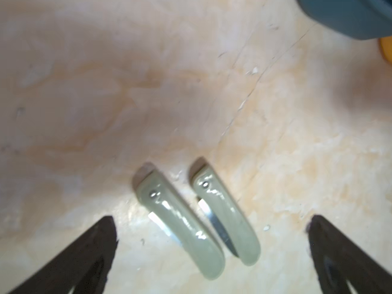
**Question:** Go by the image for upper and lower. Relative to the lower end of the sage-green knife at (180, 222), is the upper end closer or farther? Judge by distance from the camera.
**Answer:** closer

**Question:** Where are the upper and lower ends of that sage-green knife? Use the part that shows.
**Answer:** (143, 179) and (222, 271)

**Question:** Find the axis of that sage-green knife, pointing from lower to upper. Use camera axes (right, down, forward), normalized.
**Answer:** (-0.58, -0.74, -0.35)

